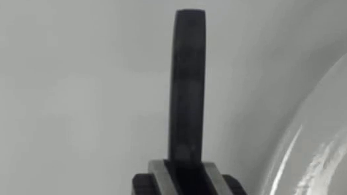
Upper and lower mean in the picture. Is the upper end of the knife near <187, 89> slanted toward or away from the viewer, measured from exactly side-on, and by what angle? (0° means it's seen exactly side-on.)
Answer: Toward the viewer by 4°.
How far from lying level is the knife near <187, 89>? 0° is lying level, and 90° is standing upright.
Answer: 2°.
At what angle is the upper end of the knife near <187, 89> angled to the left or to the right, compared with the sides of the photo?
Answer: To the right by 2°.
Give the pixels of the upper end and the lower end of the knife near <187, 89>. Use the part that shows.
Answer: <190, 9> and <184, 167>
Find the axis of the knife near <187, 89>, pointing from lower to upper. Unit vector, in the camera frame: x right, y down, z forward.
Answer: [0.03, -1.00, -0.09]
